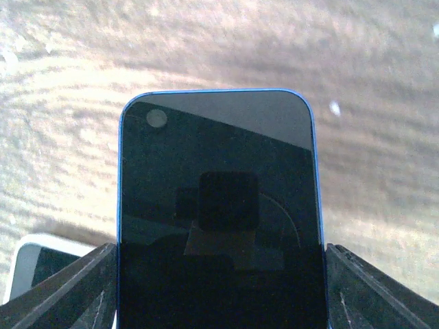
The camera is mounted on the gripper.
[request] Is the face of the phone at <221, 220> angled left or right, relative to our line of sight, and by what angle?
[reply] left by 2°
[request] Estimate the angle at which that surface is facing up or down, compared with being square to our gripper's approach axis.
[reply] up by 32°
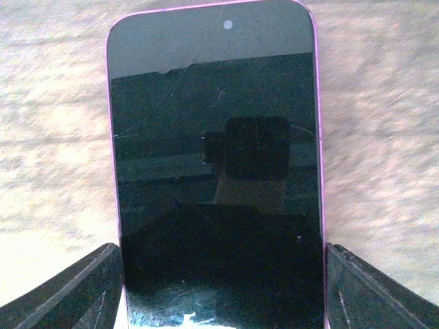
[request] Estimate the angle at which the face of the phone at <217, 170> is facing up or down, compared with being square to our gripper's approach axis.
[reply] up by 23°
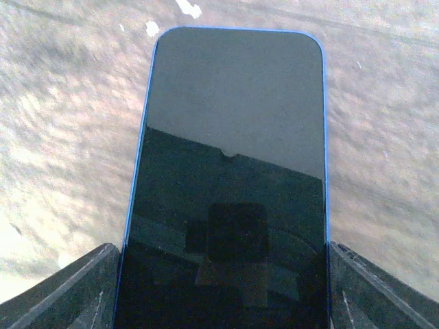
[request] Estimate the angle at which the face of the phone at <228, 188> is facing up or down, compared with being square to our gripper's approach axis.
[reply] up by 39°
